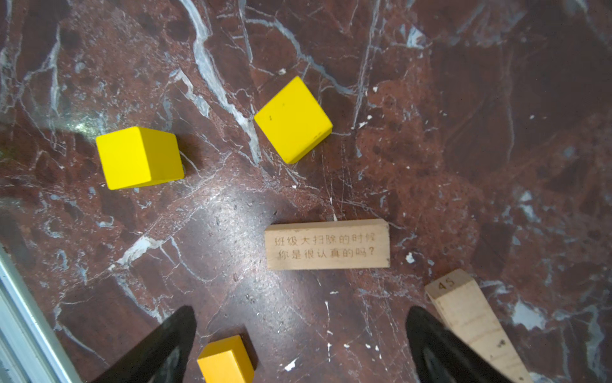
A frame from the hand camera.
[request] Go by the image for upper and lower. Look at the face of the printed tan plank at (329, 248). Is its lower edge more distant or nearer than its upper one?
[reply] More distant.
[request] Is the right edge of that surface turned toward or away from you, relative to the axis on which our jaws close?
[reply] Toward me.
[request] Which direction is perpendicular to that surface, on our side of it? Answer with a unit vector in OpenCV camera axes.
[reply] [-0.10, 0.11, -0.99]
